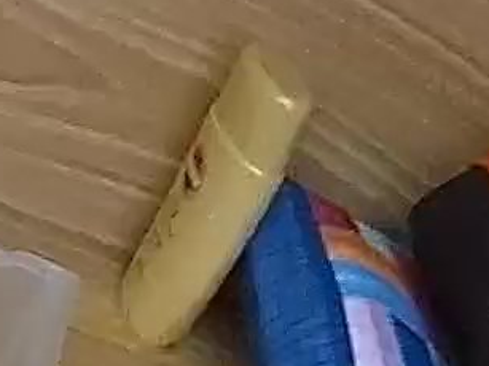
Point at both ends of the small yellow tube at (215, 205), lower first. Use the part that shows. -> (136, 339) and (284, 67)
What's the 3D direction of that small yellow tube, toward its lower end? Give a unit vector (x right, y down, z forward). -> [-0.48, 0.78, 0.41]
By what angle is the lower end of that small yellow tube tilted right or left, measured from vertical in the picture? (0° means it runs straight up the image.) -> 28 degrees left.
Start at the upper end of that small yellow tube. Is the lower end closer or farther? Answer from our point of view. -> Farther.
